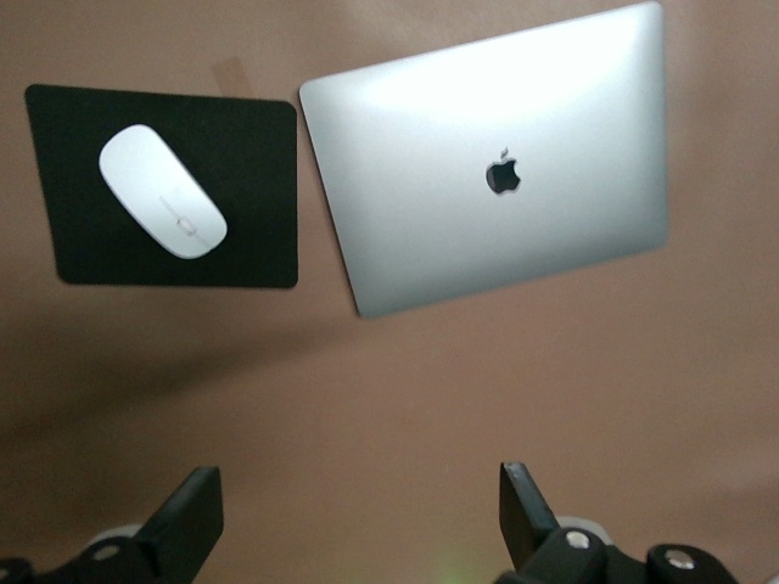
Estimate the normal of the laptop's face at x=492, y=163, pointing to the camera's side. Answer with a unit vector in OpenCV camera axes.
x=0.10, y=0.33, z=-0.94
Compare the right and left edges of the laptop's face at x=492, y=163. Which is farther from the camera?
Right
